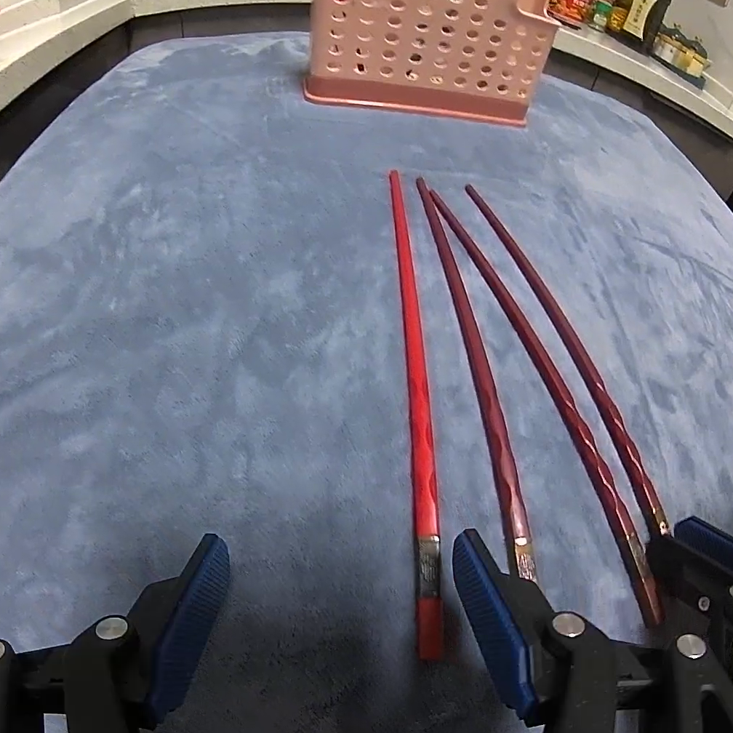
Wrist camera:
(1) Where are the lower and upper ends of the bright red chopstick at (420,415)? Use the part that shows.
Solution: (428,661) and (393,171)
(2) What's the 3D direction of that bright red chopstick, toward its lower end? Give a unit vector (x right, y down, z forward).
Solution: [0.01, 0.84, -0.55]
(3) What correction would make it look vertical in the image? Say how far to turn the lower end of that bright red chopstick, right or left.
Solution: turn it 4° left
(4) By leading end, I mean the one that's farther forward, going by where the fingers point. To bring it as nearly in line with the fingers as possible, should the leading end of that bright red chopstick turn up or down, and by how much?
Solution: turn it 48° down
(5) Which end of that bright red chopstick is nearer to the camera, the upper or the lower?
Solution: lower
